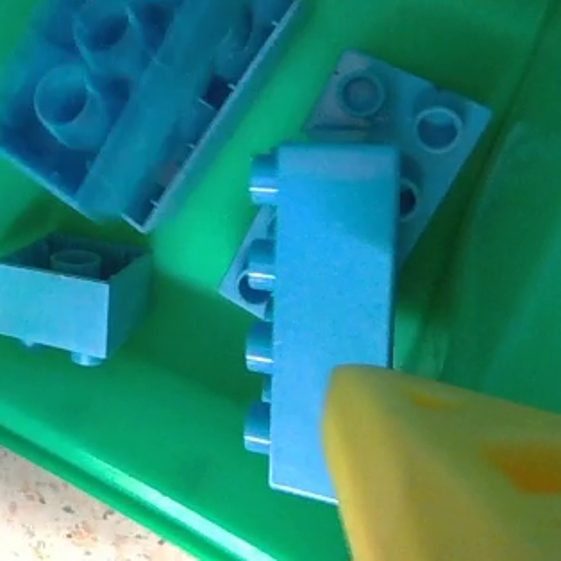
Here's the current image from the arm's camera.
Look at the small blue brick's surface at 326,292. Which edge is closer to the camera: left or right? right
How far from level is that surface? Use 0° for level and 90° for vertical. 3°
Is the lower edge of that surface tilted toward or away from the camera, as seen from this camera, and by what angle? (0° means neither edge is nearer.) 14° away
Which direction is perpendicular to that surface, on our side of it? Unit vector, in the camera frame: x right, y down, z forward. [-0.21, 0.22, -0.95]
